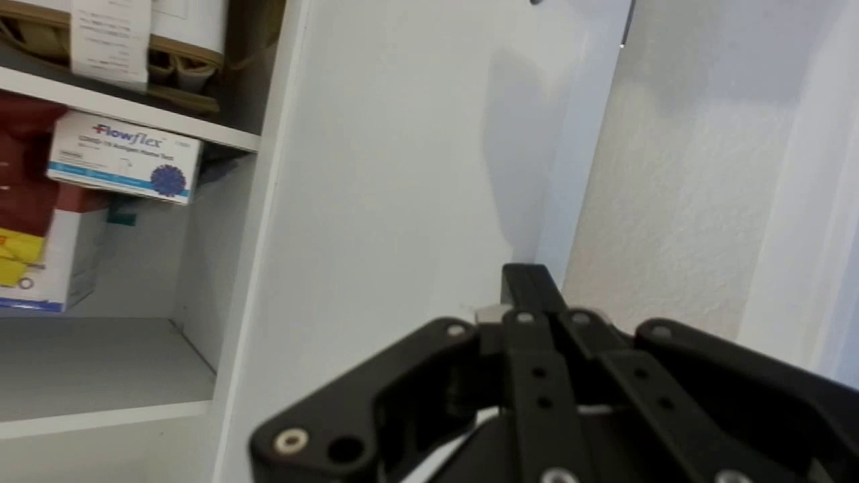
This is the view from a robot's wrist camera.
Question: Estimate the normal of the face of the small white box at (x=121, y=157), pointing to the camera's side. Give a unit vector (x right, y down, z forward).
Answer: [0.31, 0.18, -0.93]

